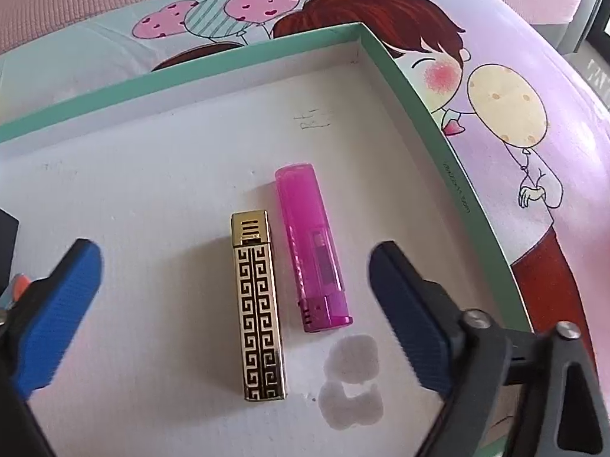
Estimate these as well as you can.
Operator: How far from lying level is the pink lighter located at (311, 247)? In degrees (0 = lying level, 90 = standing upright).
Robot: 0 deg.
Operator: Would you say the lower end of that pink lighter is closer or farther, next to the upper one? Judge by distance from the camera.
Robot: Closer.
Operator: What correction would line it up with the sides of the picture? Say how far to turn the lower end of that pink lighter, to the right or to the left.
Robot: Turn it to the left by 13 deg.
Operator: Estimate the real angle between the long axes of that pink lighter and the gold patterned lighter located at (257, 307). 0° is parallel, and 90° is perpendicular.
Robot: 5 deg.
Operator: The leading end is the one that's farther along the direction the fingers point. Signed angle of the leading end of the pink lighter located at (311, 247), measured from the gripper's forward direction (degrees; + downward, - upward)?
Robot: -37
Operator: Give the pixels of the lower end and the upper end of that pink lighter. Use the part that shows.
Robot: (329, 330) and (290, 165)
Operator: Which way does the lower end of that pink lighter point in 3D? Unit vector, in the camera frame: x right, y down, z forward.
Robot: [0.23, 0.90, -0.37]
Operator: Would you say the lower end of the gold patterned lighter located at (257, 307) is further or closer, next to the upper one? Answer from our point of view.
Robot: Closer.
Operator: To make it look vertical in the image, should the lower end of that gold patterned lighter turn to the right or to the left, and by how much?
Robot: Turn it to the left by 5 deg.
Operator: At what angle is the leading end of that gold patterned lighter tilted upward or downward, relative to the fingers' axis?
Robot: Upward by 40 deg.
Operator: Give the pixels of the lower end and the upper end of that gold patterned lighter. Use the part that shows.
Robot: (265, 402) and (248, 211)
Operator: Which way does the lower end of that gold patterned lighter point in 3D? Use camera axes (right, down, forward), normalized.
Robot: [0.15, 0.93, -0.35]
